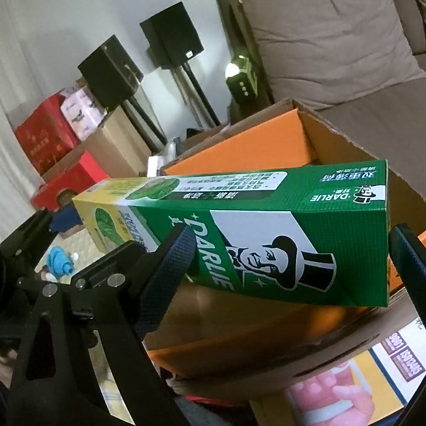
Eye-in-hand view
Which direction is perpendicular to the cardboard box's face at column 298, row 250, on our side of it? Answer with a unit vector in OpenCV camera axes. (-0.52, 0.51, -0.69)
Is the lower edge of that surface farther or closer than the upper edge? Farther
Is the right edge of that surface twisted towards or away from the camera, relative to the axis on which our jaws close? Towards
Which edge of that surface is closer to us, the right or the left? Right
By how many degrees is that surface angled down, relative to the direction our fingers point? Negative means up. 5
